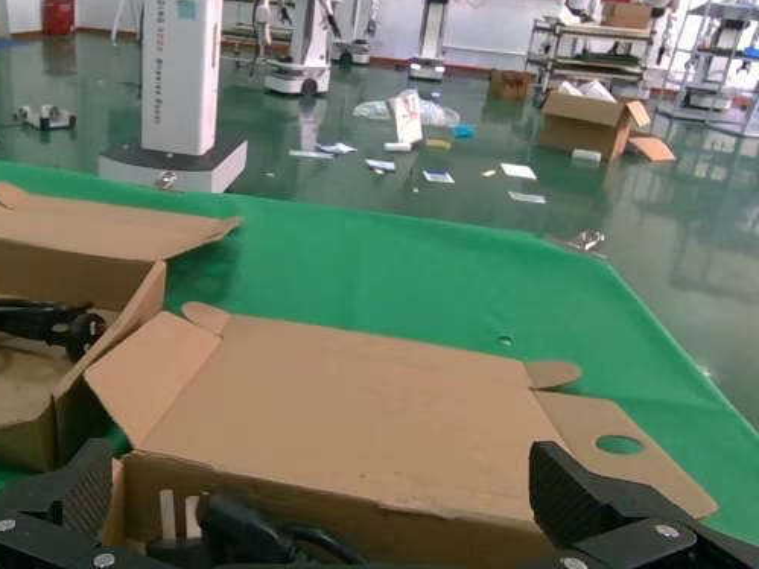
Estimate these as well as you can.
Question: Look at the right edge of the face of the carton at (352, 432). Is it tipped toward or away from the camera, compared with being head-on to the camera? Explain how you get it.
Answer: Normal (right, down, forward): [0.17, -0.95, -0.25]
Result: Away.

